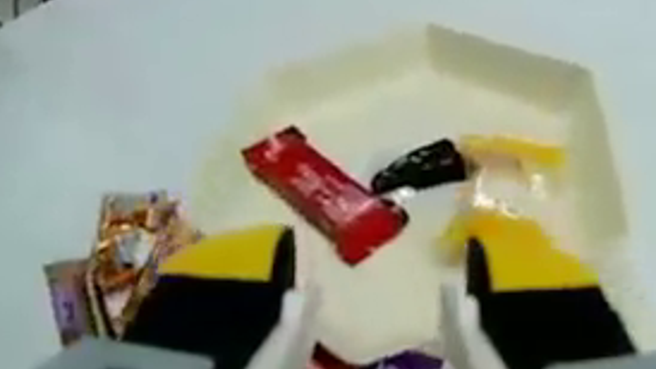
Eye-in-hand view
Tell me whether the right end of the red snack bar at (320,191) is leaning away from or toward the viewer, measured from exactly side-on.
Toward the viewer.

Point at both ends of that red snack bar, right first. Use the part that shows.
(384,246) and (259,133)

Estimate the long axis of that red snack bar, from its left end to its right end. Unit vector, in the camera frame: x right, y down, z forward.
x=0.60, y=0.54, z=-0.59

